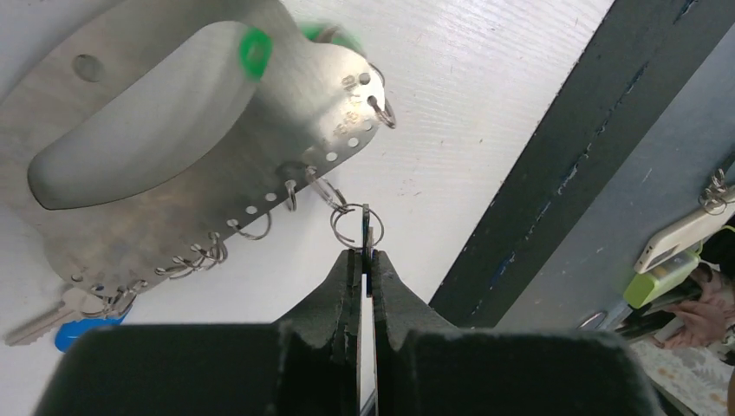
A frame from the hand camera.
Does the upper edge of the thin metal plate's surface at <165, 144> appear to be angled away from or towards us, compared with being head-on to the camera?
Towards.
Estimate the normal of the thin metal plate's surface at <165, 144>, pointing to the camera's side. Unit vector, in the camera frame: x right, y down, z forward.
x=0.30, y=0.58, z=-0.75
